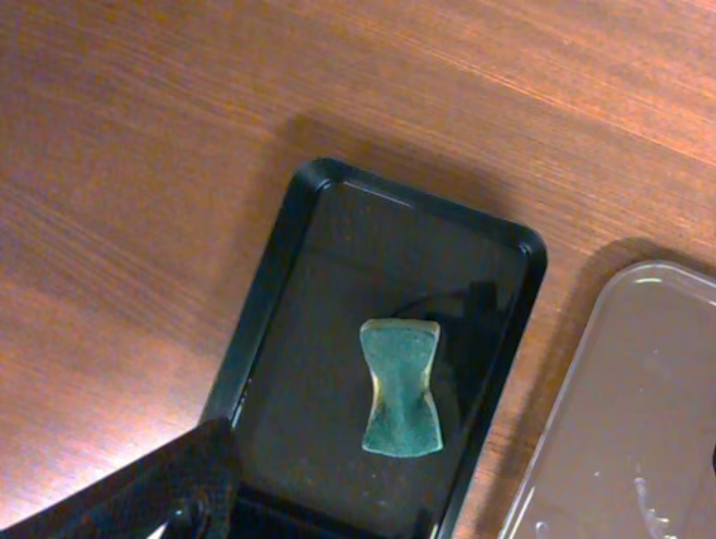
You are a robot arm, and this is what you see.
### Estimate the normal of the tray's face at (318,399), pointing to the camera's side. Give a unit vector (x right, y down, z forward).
x=-0.24, y=-0.06, z=-0.97

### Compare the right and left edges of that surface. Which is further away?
The left edge

